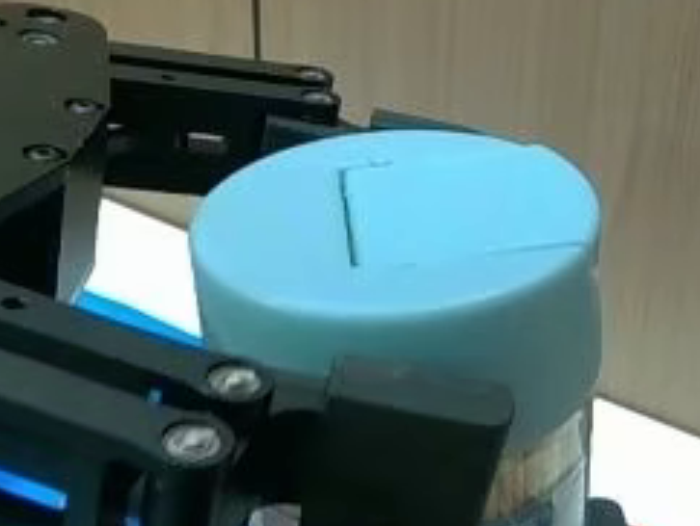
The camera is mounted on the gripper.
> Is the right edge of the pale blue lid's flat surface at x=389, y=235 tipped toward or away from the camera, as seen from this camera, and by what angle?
5 degrees toward
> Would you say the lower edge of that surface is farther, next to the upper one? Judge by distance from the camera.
No
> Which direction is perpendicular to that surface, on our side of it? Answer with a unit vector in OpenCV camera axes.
(-0.06, -0.86, -0.51)
